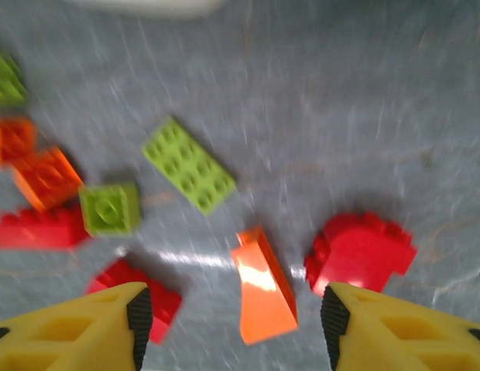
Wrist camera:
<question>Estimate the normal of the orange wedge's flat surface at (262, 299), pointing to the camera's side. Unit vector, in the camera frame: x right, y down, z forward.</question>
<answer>[-0.14, 0.19, -0.97]</answer>
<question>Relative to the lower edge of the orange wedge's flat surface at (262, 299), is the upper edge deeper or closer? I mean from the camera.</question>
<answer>closer</answer>
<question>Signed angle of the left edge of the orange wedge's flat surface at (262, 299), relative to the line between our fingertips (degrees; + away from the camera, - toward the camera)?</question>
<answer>9</answer>
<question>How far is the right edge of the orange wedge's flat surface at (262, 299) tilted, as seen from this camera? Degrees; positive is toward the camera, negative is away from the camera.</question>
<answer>5</answer>
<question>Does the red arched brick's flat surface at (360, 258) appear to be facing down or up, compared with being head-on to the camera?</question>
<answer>down</answer>
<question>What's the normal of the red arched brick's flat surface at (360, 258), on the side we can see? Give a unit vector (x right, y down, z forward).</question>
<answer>[-0.14, 0.20, -0.97]</answer>
